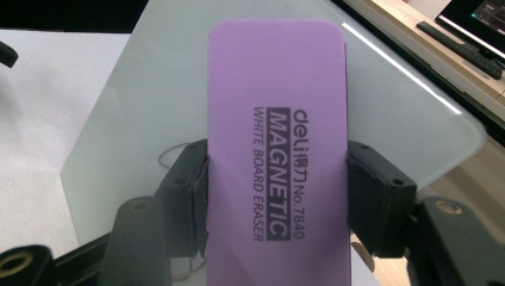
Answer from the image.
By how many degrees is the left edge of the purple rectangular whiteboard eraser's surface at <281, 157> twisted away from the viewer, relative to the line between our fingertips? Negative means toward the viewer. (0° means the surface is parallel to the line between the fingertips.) 3
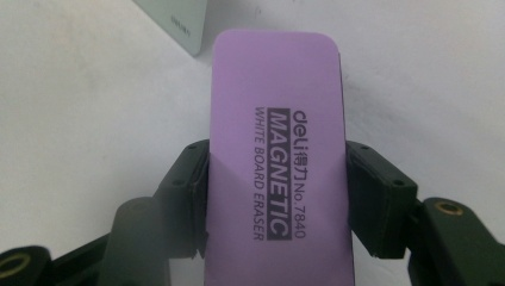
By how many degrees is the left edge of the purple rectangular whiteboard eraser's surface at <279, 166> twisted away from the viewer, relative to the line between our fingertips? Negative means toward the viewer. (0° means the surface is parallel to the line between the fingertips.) 0
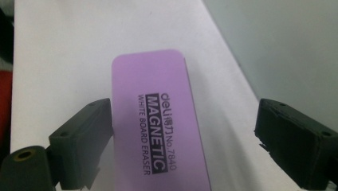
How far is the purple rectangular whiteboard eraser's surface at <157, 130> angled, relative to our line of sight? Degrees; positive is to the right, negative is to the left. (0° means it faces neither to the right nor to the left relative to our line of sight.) -6
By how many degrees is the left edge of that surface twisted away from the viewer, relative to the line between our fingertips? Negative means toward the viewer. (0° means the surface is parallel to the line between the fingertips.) 3
